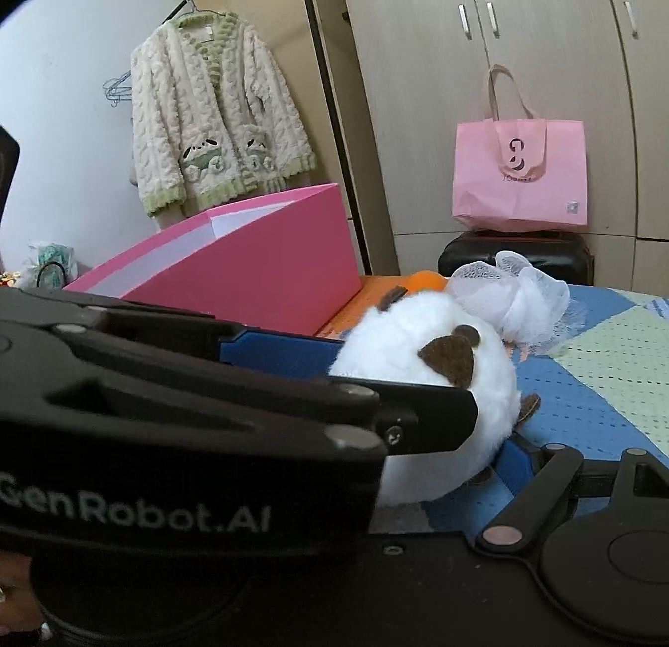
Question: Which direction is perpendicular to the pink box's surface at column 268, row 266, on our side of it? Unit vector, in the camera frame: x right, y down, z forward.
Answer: [0.84, 0.06, -0.55]

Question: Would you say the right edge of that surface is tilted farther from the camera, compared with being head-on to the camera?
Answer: yes

